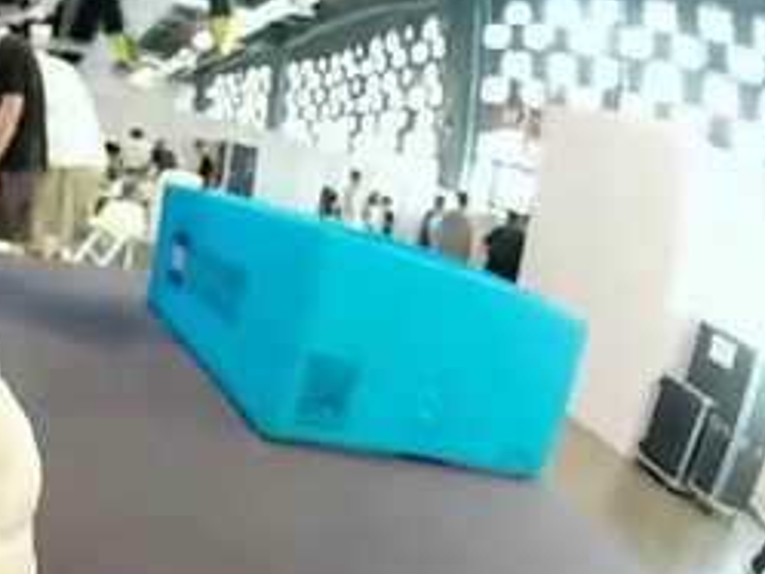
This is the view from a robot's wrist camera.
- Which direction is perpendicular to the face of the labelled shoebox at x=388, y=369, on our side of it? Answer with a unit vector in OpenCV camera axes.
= x=0.54, y=0.22, z=-0.81
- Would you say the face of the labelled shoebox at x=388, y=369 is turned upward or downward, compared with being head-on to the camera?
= down
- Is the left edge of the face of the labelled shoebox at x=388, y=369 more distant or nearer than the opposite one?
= nearer
